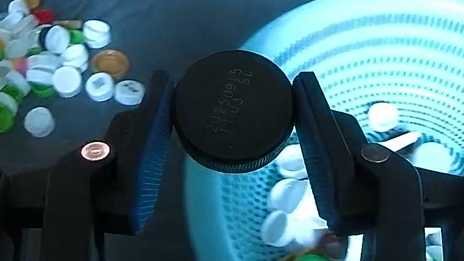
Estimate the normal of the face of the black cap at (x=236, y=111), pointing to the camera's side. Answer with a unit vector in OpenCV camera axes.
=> x=-0.09, y=-0.32, z=-0.94
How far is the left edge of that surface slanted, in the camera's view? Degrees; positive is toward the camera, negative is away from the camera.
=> -5
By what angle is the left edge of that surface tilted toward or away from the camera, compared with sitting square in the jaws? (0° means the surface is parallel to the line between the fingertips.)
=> 6 degrees away from the camera.
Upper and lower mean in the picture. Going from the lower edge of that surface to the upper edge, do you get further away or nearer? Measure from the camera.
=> Further away.
